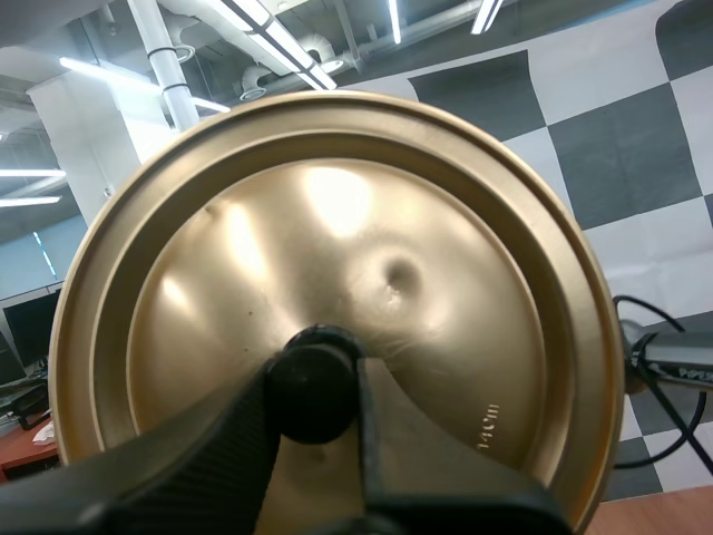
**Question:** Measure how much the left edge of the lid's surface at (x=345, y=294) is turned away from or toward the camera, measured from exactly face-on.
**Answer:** away by 6°

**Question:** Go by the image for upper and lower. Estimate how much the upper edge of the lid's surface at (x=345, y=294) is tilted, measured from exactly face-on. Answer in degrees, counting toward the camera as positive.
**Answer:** 0

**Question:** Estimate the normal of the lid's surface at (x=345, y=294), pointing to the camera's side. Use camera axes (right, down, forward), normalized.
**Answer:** (-0.08, -0.07, -0.99)

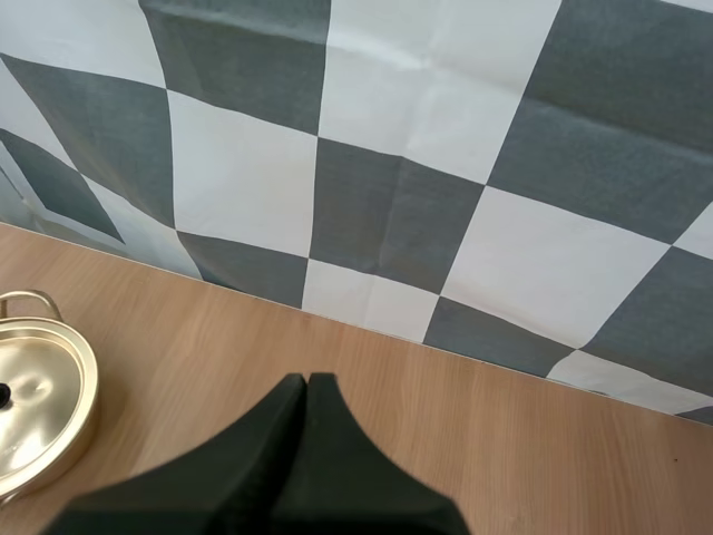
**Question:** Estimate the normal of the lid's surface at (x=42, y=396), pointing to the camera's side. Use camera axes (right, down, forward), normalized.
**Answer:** (0.10, -0.60, -0.79)

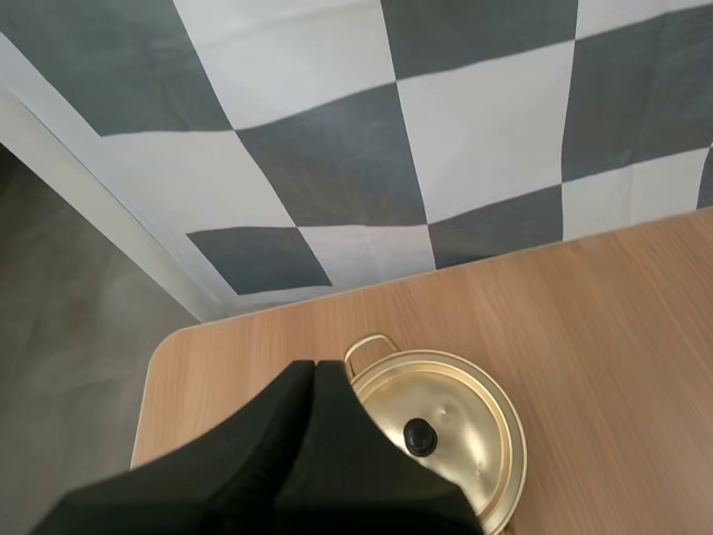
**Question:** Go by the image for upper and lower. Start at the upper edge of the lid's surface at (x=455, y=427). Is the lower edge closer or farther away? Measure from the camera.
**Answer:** closer

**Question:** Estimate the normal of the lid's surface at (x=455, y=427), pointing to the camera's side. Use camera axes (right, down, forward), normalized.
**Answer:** (-0.28, -0.55, -0.79)

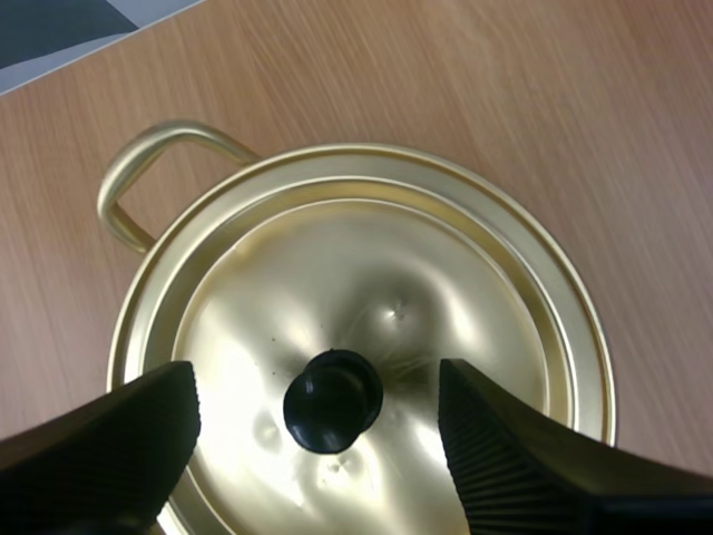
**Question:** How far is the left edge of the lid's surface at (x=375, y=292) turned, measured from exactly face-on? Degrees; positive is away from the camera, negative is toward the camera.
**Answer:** 9

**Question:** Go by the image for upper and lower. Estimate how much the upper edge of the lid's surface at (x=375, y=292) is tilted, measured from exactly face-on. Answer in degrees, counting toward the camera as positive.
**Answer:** -1

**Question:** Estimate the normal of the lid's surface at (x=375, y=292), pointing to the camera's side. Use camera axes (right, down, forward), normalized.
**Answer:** (-0.19, -0.08, -0.98)

